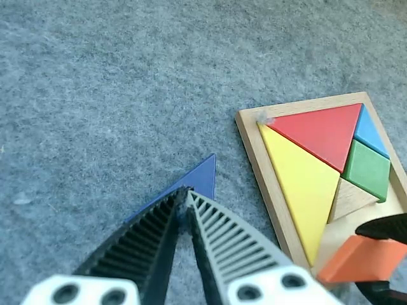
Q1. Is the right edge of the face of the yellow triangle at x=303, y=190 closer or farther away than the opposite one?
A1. Farther away.

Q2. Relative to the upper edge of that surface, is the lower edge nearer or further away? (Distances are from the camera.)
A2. Nearer.

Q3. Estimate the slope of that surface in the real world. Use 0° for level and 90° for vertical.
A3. 3°.

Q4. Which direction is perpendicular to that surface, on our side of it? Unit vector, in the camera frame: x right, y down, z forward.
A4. [0.26, -0.31, -0.91]

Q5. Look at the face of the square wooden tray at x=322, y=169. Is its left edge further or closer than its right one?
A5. Closer.

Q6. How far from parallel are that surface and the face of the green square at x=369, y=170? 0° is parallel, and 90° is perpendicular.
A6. 3°.

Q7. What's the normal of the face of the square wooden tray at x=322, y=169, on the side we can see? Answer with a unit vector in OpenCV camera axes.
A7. [0.25, -0.32, -0.91]

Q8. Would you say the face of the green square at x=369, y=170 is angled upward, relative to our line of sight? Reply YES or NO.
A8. YES

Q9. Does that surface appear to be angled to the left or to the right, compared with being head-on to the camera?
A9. Right.

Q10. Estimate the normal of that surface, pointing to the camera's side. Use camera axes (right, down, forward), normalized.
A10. [0.30, -0.33, -0.89]

